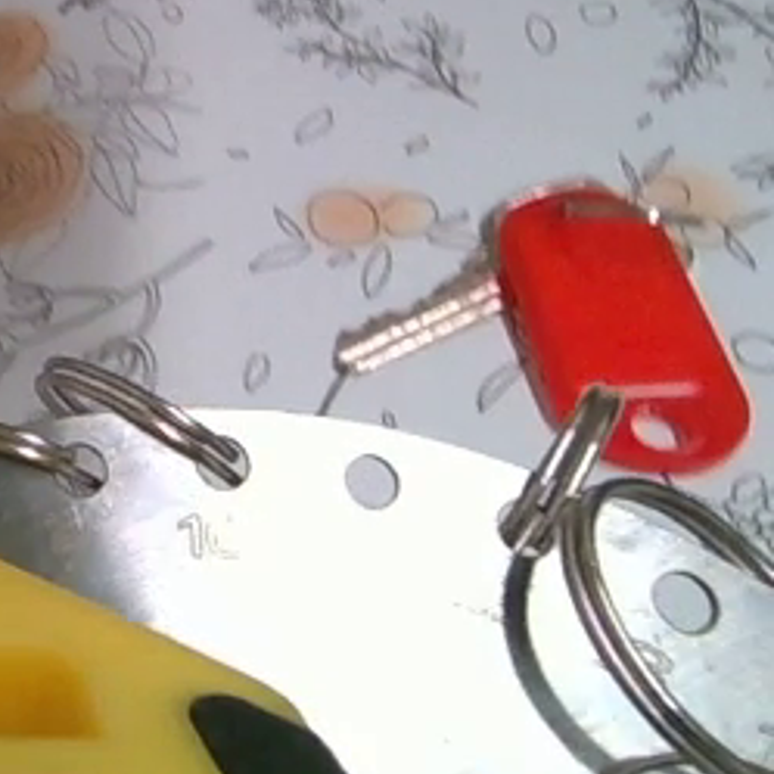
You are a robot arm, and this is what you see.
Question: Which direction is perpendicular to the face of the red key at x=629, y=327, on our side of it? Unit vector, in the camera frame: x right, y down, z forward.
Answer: x=0.04, y=-0.53, z=-0.85

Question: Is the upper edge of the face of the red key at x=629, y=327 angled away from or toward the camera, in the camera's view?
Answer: away

